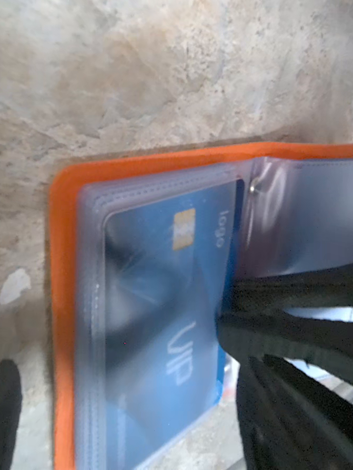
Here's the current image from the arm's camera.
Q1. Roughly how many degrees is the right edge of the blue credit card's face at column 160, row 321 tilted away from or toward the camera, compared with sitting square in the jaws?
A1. 33 degrees away from the camera

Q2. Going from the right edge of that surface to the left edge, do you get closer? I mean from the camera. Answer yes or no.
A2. yes

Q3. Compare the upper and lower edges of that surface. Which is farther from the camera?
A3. the lower edge

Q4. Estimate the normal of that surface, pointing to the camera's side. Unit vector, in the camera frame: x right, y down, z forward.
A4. x=0.65, y=0.36, z=-0.67

